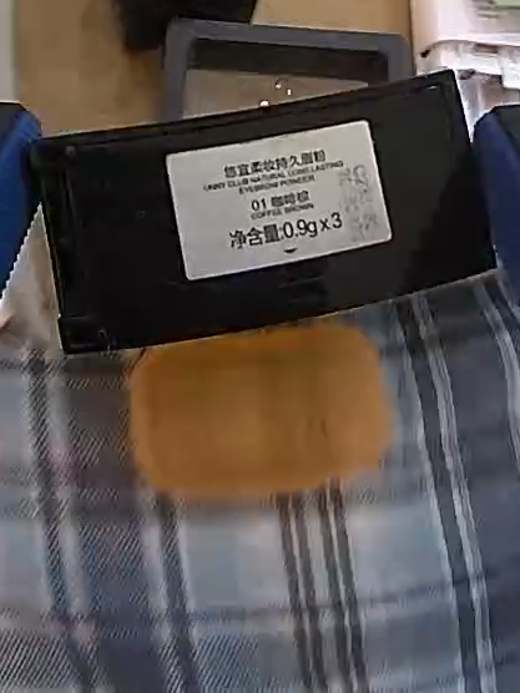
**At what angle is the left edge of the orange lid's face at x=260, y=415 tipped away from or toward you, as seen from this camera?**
Toward by 7 degrees

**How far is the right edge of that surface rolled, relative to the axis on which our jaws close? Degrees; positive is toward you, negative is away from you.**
-6

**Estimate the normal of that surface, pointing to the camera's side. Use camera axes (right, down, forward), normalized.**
(0.11, -0.07, -0.99)

